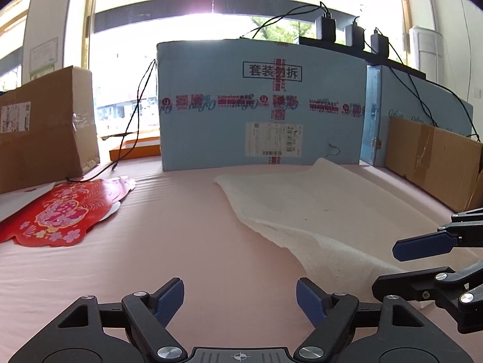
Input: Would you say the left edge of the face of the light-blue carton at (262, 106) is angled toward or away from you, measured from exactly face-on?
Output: Toward.
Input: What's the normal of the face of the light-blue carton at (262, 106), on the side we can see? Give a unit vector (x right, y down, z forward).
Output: (0.17, 0.29, -0.94)
